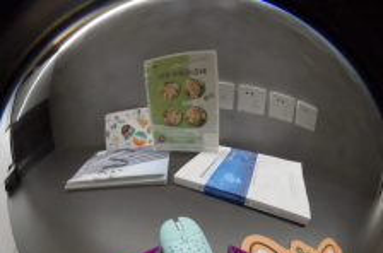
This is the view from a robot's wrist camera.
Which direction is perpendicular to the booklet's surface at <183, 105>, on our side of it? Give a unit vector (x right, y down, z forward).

x=-0.24, y=0.19, z=-0.95

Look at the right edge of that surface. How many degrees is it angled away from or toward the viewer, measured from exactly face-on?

17 deg toward the viewer

